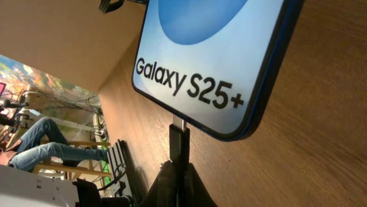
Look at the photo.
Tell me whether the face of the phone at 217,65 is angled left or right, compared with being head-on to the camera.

left

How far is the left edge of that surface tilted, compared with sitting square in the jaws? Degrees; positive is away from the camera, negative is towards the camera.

44

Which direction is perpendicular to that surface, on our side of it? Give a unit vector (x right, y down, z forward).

[-0.70, -0.09, -0.71]

